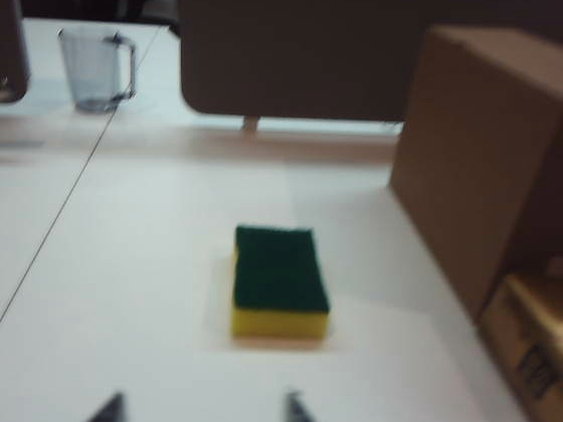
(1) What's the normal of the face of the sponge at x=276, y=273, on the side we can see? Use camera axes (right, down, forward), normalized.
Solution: (0.10, -0.85, -0.51)
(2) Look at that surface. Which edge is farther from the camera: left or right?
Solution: the right edge
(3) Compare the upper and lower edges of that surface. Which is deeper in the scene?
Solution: the upper edge
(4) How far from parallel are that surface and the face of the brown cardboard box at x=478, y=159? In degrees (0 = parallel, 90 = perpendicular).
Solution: 89 degrees
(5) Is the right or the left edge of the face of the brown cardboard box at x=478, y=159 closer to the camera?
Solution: the right edge
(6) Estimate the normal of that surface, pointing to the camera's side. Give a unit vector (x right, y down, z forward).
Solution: (-0.99, -0.03, -0.13)
